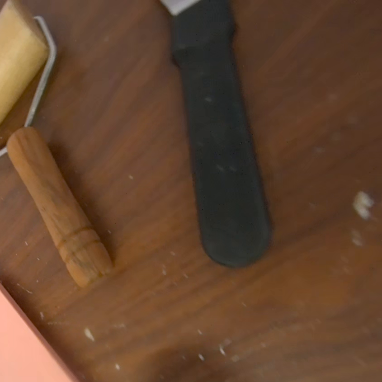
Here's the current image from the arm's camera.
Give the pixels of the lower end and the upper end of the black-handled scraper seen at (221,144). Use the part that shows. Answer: (243,267) and (196,1)
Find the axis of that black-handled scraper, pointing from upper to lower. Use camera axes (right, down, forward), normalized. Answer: x=0.20, y=0.95, z=-0.22
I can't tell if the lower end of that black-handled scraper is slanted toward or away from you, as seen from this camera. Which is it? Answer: Toward
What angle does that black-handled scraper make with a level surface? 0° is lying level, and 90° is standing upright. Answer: 1°
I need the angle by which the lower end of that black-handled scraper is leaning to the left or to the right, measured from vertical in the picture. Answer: Right by 10°
